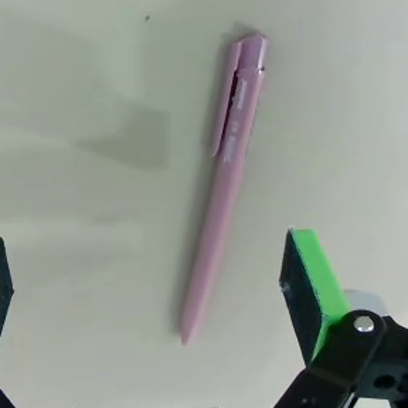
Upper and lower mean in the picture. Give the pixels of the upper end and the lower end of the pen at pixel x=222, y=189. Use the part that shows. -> x=251, y=32 and x=187, y=344
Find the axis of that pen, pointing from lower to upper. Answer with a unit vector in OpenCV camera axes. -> (0.16, -0.84, -0.53)
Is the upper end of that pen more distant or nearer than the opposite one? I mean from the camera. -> Nearer
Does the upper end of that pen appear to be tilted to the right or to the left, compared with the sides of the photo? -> Right
